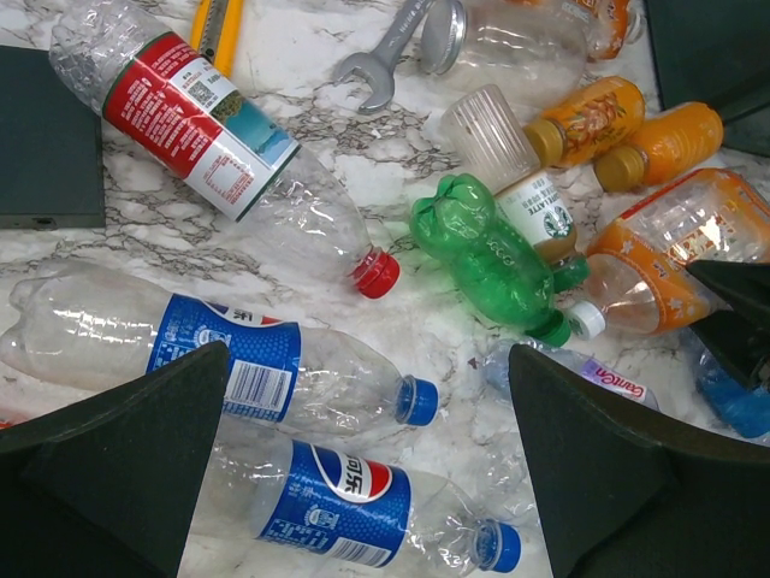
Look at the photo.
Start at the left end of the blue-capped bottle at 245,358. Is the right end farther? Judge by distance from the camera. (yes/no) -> Yes.
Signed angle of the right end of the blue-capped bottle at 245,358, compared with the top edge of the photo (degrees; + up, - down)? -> -15
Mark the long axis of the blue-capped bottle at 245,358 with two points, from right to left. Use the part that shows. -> 437,410 and 12,293
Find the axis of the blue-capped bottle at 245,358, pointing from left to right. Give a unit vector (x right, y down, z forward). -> (0.87, 0.32, 0.36)
